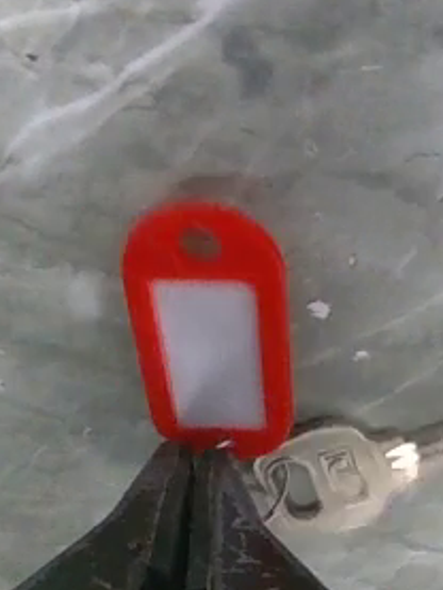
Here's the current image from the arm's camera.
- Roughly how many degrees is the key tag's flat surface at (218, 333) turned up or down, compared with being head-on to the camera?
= 34° down.
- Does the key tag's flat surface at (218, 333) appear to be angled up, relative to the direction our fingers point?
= Yep.
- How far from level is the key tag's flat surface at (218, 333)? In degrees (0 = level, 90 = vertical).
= 6°.
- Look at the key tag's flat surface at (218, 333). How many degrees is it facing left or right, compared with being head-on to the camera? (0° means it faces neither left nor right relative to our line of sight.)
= 3° left.
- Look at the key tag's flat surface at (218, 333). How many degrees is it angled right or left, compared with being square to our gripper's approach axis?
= 1° left.
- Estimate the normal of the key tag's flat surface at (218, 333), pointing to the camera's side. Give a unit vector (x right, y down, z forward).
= (-0.05, 0.52, -0.85)
